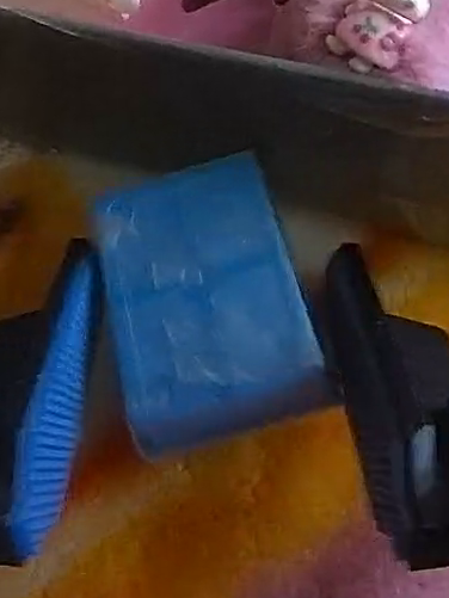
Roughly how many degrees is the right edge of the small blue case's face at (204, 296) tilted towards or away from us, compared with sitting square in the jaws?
towards us by 9 deg

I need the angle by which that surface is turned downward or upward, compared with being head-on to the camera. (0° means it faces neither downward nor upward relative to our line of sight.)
upward by 26 deg

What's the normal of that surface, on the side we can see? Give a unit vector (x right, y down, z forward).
(-0.14, -0.43, -0.89)

